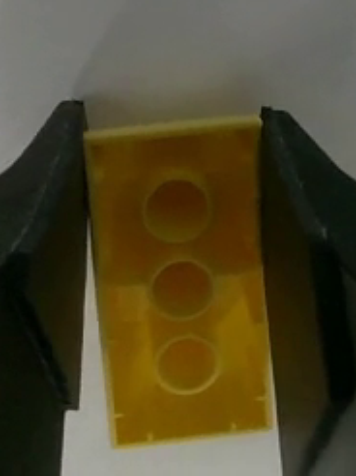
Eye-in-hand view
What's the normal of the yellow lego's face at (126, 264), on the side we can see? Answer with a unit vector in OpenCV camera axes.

(0.10, 0.27, -0.96)

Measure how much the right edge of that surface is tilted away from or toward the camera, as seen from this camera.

2° away from the camera

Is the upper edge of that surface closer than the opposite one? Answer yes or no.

yes

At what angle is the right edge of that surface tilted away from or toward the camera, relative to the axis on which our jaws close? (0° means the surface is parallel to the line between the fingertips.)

6° away from the camera

